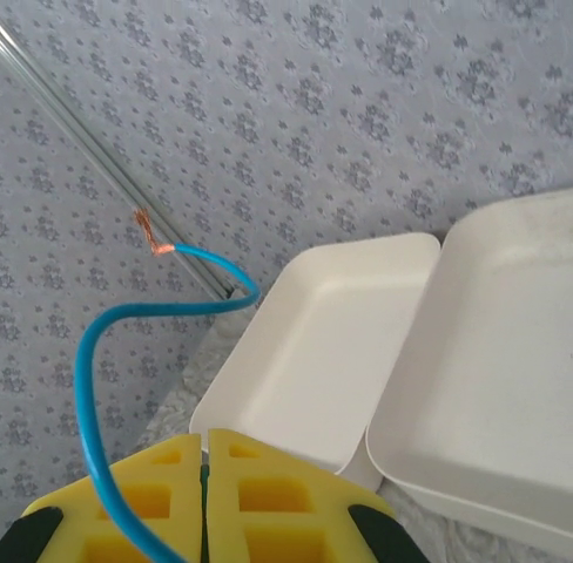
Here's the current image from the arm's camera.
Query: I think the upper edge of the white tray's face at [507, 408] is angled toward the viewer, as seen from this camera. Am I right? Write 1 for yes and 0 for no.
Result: 0
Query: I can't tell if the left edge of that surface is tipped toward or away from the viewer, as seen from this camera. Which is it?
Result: away
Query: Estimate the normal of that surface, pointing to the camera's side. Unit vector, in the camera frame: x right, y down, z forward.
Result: x=-0.52, y=-0.68, z=-0.51
